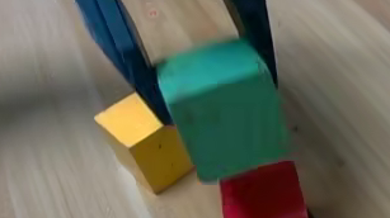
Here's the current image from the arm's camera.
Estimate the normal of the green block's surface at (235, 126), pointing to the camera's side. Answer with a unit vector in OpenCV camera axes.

x=0.11, y=0.37, z=-0.92

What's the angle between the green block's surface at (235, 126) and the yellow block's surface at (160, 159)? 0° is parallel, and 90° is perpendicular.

24°.

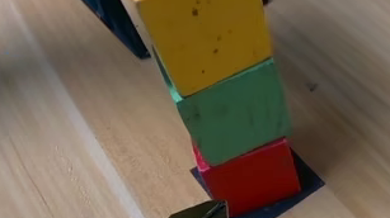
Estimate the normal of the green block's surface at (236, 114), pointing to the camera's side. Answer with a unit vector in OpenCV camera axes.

x=0.21, y=0.57, z=-0.79

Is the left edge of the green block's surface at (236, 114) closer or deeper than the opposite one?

Closer.

